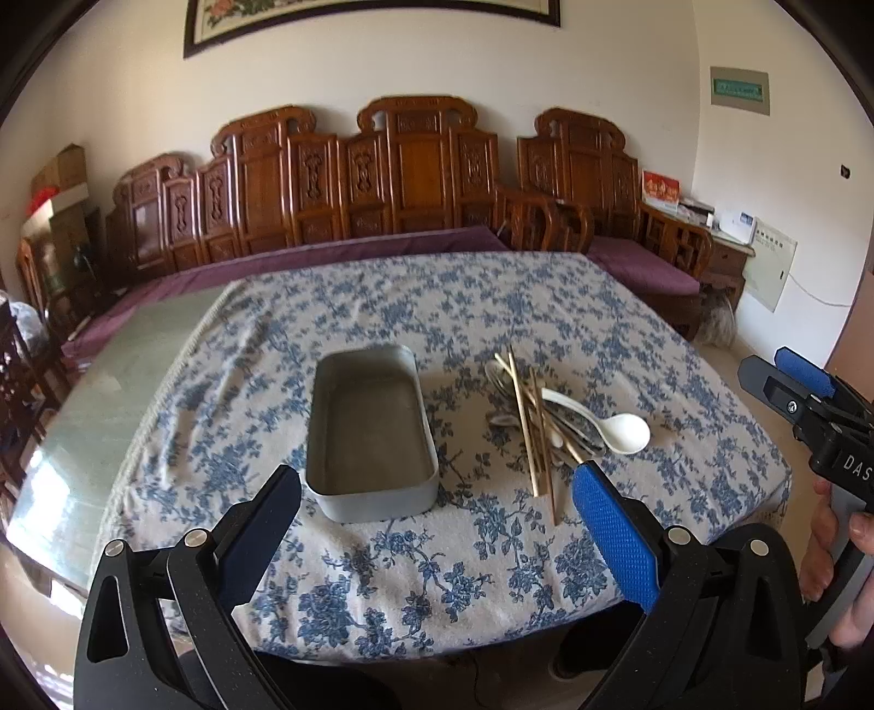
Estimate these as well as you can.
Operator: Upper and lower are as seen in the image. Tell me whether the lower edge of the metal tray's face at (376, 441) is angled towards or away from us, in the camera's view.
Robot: Towards.
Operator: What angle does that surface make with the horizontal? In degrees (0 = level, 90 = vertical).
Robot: 1°.
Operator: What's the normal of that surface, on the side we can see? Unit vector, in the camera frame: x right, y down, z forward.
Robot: x=0.01, y=-0.79, z=-0.61
